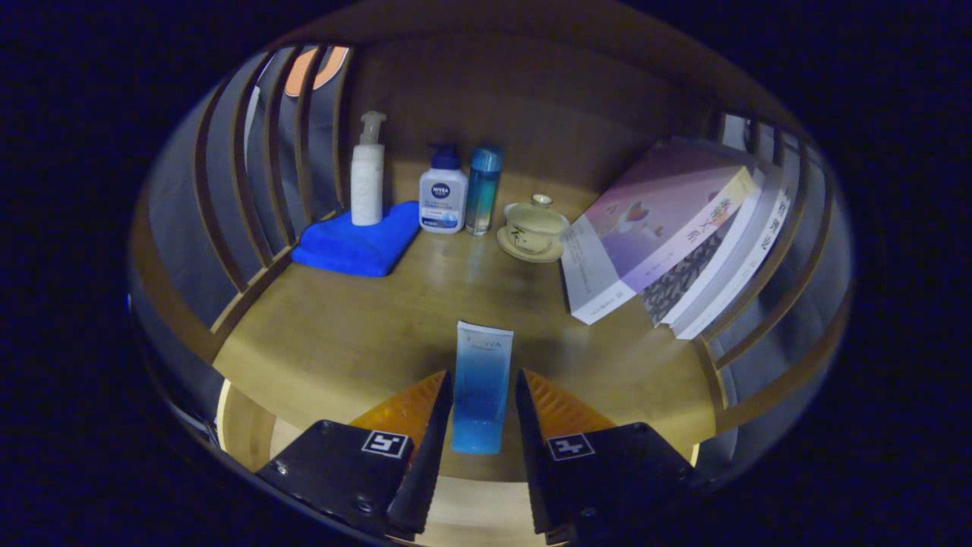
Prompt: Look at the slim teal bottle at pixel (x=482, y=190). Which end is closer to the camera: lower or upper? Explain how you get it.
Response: Ends: upper (x=489, y=146); lower (x=476, y=236)
Axis, lower to upper (right, down, forward): x=0.12, y=-0.71, z=-0.69
Result: the upper end

